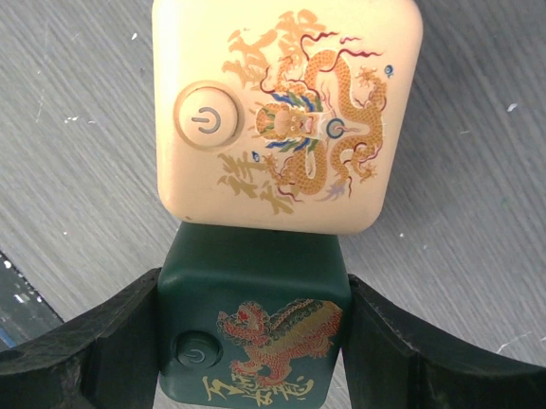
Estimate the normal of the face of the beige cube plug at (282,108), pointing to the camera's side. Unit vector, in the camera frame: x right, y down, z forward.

[0.02, 0.38, -0.92]

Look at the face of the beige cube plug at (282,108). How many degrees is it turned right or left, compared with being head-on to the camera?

3° right

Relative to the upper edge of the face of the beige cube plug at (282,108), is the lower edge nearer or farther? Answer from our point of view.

farther

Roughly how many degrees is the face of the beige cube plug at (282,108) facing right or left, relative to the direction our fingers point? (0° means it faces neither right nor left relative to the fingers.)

1° left

